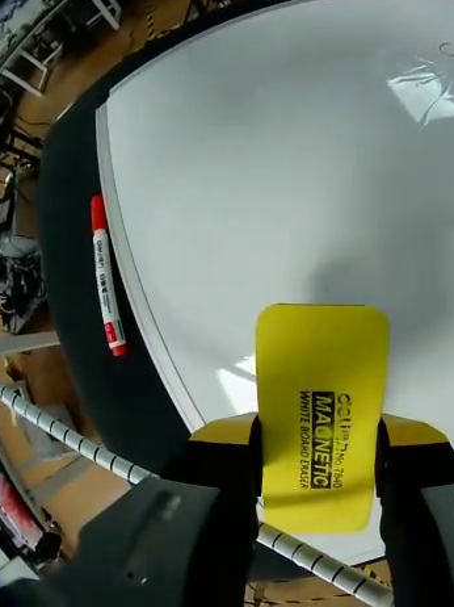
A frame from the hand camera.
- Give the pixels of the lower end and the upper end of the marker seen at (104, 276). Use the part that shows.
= (120, 356) and (99, 195)
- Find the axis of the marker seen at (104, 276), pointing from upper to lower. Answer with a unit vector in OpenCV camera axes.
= [0.26, 0.96, -0.09]
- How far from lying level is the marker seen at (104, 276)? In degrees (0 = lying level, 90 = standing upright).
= 1 degree
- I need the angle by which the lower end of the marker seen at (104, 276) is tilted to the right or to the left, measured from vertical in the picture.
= Right by 7 degrees
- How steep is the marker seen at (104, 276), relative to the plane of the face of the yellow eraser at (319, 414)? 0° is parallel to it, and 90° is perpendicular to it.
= 4 degrees
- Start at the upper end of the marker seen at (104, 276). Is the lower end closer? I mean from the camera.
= Yes
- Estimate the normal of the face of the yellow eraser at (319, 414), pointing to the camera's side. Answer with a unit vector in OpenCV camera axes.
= [-0.32, -0.07, -0.95]
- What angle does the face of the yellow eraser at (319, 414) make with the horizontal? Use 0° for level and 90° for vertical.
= 6 degrees
